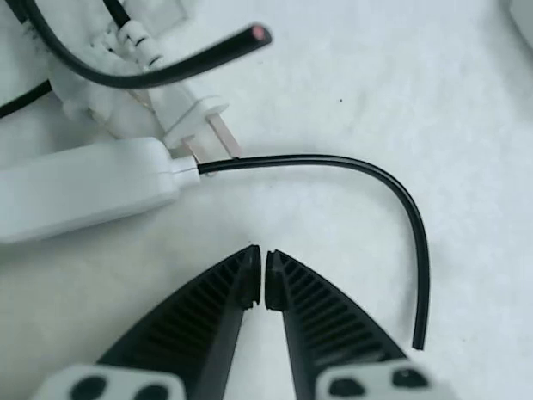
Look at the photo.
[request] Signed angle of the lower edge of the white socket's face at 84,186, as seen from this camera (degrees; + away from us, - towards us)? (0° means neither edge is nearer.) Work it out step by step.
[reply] Normal (right, down, forward): (0.13, -0.14, -0.98)
Result: -10
